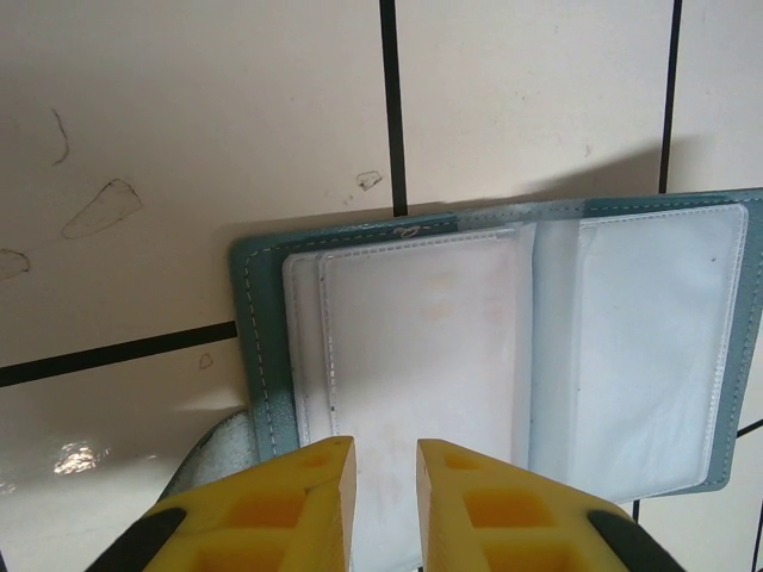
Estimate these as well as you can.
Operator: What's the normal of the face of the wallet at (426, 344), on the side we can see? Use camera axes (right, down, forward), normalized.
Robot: [0.37, 0.22, -0.91]
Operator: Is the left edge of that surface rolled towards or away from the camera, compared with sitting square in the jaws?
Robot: towards
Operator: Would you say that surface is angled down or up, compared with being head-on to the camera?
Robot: down
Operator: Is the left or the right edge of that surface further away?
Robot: right
